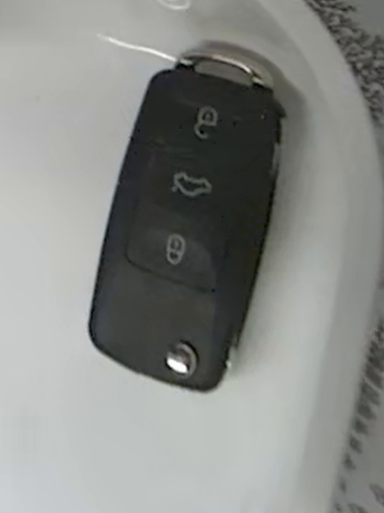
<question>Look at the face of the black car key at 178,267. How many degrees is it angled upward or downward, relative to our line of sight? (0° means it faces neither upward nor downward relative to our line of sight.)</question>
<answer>0°.</answer>
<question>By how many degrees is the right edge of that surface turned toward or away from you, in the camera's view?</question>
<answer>16° toward.</answer>
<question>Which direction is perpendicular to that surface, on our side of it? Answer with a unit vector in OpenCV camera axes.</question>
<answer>[-0.27, -0.01, -0.96]</answer>
